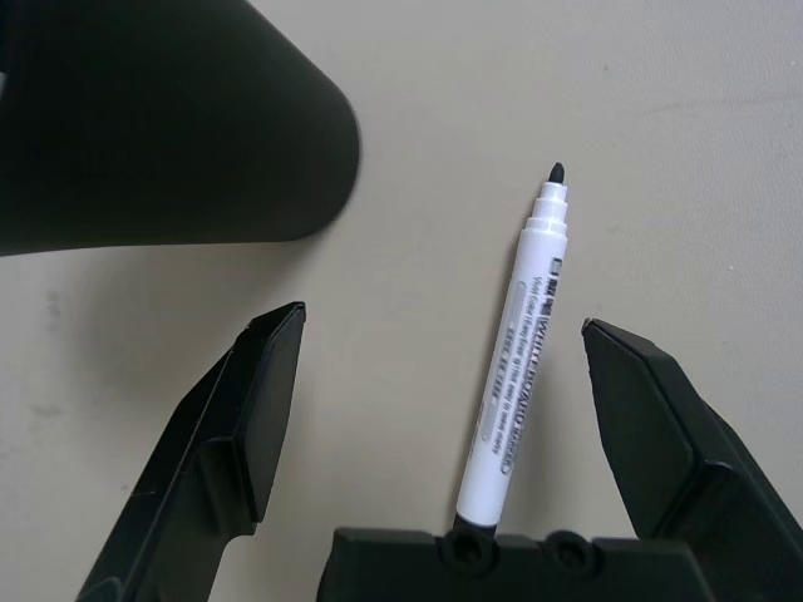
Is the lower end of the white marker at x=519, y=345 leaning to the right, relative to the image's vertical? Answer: no
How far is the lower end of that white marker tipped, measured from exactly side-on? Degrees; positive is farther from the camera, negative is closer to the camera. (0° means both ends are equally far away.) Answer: 9
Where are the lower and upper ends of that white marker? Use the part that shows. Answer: x=474, y=529 and x=562, y=163
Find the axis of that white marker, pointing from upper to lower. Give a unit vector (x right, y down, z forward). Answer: (-0.21, 0.97, 0.10)
